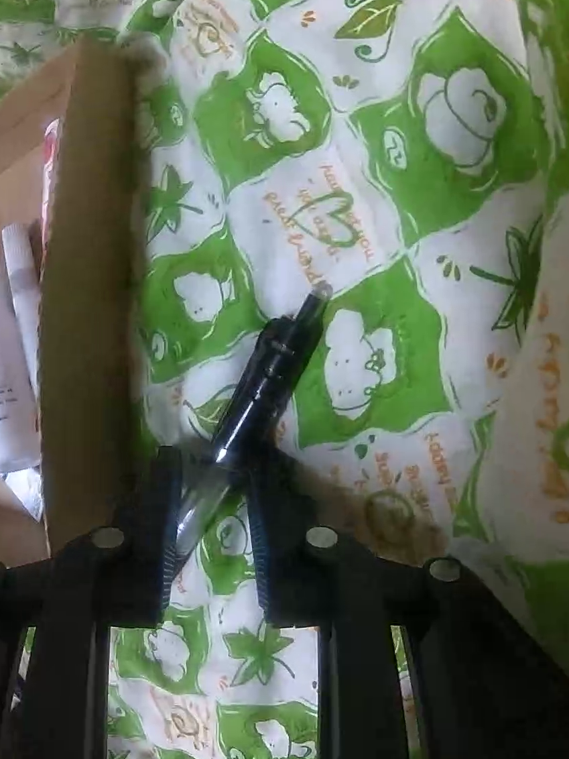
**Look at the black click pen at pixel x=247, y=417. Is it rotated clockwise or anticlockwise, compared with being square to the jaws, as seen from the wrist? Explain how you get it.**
Ends: upper x=317, y=279; lower x=172, y=552
Axis, lower to upper (right, down, forward): x=0.46, y=-0.87, z=-0.20
Fingers: x=-0.18, y=-0.31, z=0.93
Result: clockwise

